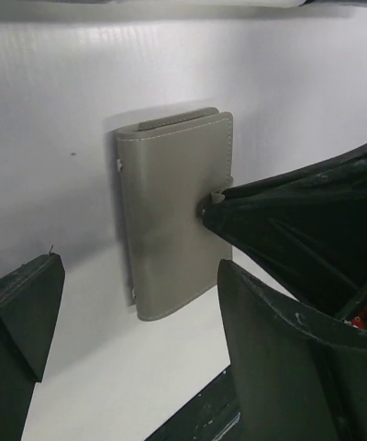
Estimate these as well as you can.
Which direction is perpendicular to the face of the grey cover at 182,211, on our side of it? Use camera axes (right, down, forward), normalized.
x=0.66, y=0.26, z=-0.71
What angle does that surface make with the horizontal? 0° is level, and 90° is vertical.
3°.
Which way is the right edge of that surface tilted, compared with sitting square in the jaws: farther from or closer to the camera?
Farther.
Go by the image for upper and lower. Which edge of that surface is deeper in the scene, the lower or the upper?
Lower.
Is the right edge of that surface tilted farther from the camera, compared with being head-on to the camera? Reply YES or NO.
YES
